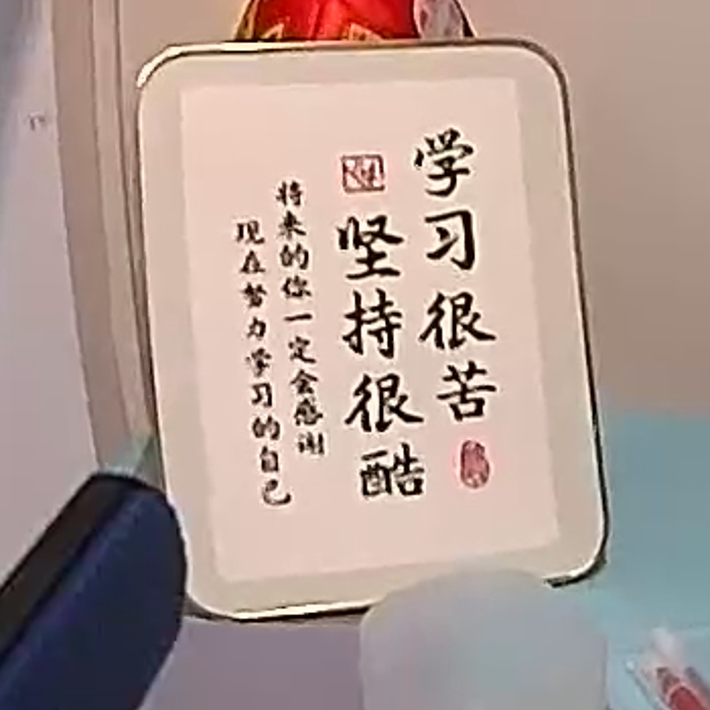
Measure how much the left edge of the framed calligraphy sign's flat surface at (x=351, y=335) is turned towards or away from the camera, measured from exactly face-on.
6 deg towards the camera
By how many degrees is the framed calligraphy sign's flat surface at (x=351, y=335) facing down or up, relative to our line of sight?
0 deg
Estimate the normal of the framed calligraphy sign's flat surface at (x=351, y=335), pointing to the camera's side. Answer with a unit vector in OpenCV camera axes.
[0.11, 0.01, -0.99]
